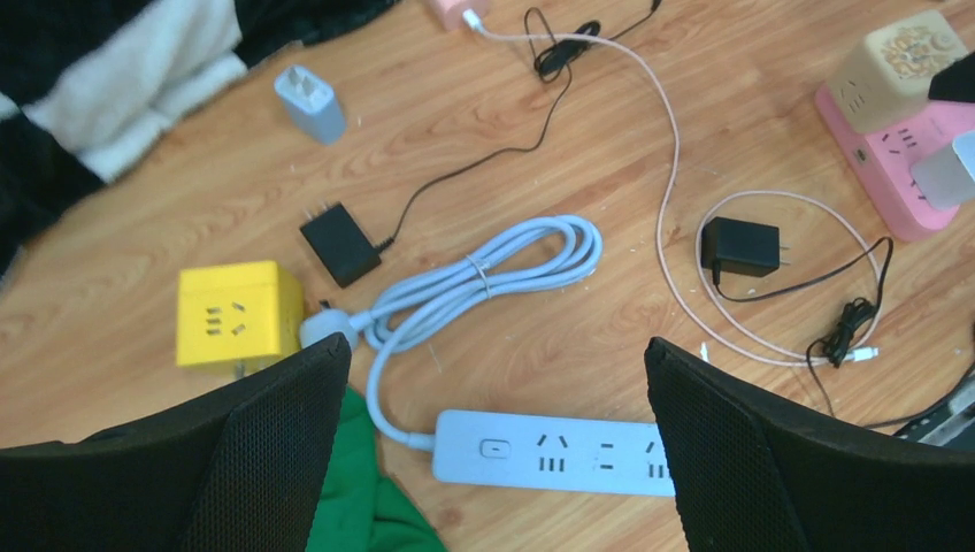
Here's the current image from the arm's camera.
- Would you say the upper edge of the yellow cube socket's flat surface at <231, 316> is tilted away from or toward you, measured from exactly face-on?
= Away.
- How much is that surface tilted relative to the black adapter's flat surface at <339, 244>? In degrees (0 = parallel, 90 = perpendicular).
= 1°.
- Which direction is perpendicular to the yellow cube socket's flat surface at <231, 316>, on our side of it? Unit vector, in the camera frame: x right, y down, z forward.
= [0.05, -0.29, -0.96]
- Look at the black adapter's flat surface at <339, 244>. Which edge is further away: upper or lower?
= Upper.
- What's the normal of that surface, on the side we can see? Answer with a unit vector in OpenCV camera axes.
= [0.05, -0.30, -0.95]
